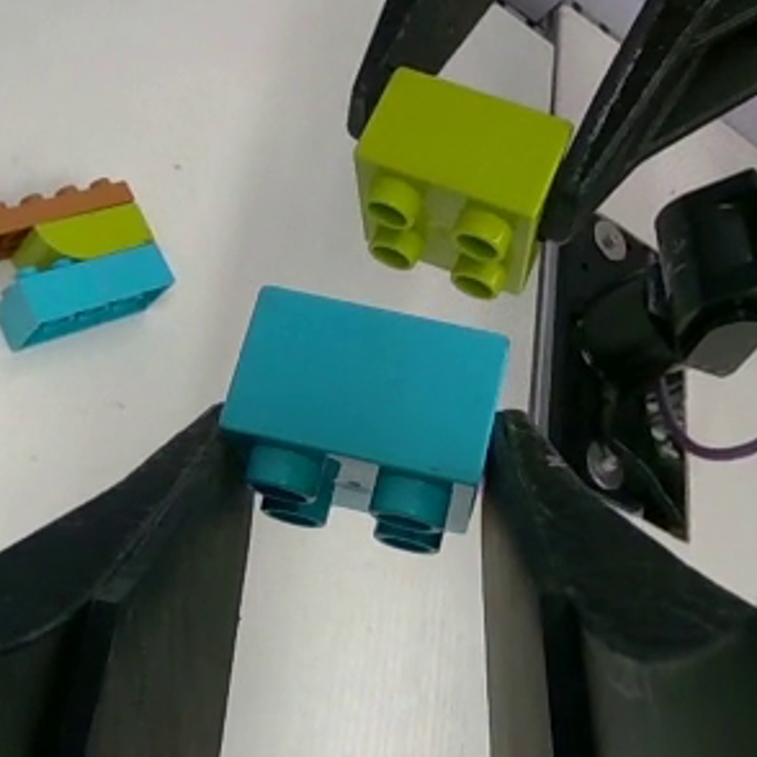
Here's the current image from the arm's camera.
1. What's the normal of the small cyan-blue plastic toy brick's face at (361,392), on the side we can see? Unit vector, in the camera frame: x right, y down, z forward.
x=-0.08, y=-0.27, z=-0.96
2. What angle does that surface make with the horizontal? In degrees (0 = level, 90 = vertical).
41 deg.
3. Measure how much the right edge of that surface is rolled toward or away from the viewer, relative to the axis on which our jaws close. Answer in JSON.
{"direction": "toward", "degrees": 4}
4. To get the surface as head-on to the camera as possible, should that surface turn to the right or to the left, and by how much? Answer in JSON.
{"turn": "right", "degrees": 6}
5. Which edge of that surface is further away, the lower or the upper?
The upper edge.
